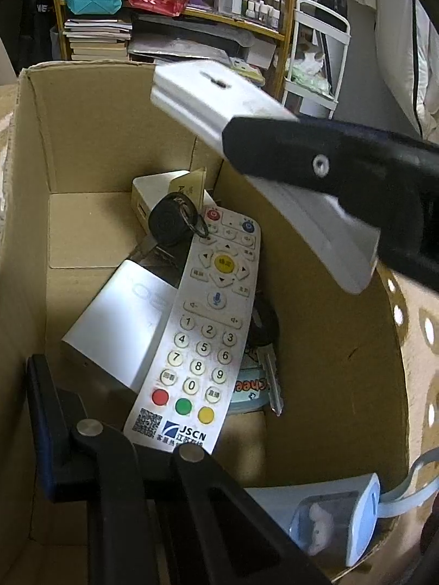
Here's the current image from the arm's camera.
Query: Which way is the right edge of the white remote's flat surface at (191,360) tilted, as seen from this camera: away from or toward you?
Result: away
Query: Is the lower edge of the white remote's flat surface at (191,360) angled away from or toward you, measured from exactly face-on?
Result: toward
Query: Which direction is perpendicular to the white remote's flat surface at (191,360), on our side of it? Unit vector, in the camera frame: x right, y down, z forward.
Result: [0.33, -0.51, -0.79]
